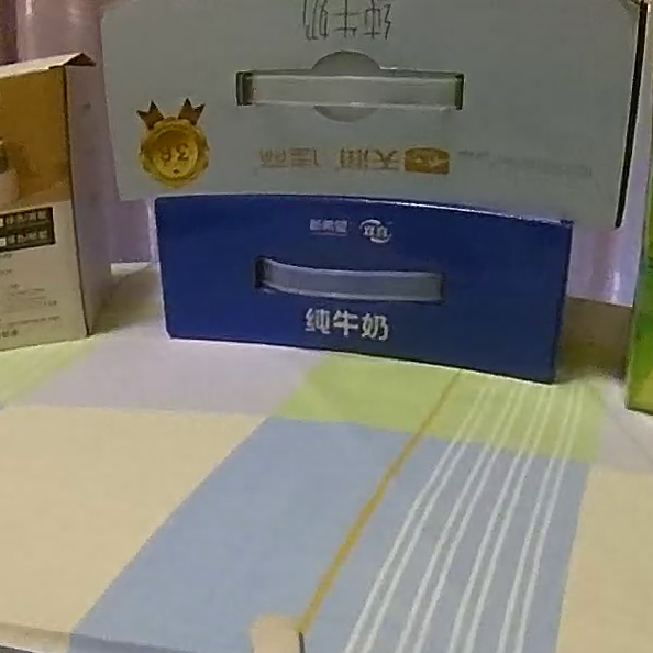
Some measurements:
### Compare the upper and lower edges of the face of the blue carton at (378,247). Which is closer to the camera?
The upper edge

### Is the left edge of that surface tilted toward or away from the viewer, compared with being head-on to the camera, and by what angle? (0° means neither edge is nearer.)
Away from the viewer by 17 degrees

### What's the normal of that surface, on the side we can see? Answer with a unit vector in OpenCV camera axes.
(-0.34, 0.25, -0.91)

